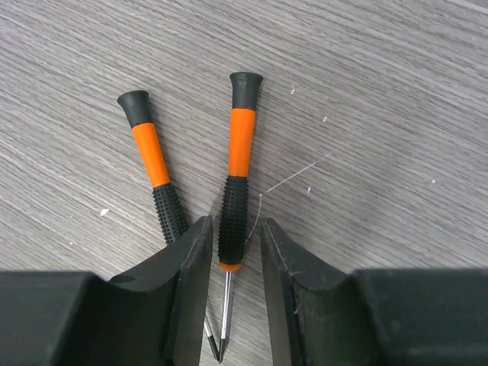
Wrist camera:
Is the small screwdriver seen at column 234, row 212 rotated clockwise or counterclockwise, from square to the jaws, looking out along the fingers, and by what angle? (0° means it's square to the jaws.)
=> 7 degrees clockwise
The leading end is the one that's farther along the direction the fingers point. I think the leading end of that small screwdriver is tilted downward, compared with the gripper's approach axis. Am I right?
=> no
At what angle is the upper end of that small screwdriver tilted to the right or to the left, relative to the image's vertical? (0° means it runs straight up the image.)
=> 5 degrees to the right
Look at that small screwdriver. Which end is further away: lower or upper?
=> the lower end
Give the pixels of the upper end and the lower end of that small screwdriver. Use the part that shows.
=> column 246, row 72 and column 221, row 362
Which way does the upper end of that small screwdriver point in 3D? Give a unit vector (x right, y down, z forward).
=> x=0.09, y=-0.98, z=-0.15
